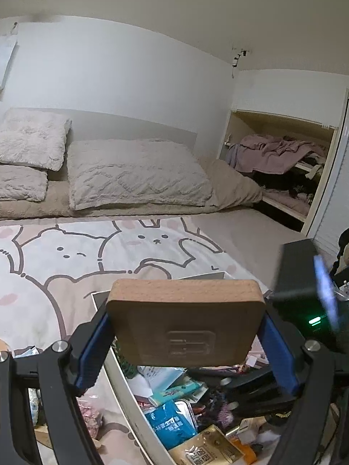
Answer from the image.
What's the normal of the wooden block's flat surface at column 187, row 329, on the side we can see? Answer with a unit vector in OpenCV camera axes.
x=-0.03, y=0.39, z=-0.92
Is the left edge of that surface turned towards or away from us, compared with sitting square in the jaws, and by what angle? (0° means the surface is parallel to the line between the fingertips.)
0°
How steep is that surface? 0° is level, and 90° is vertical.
88°
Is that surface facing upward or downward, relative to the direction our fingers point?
downward
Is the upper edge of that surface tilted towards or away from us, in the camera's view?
towards us
